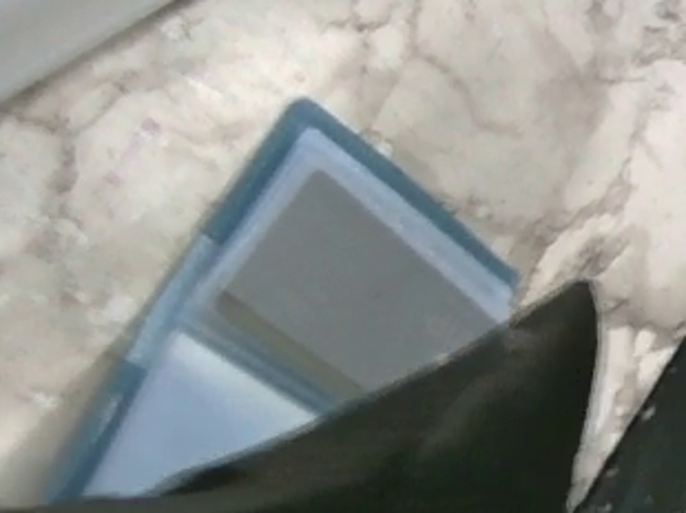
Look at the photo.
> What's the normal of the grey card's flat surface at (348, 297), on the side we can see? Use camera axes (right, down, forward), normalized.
x=0.55, y=-0.19, z=-0.81
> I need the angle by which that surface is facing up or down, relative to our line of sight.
up by 11°
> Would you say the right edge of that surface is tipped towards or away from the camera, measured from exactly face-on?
away from the camera
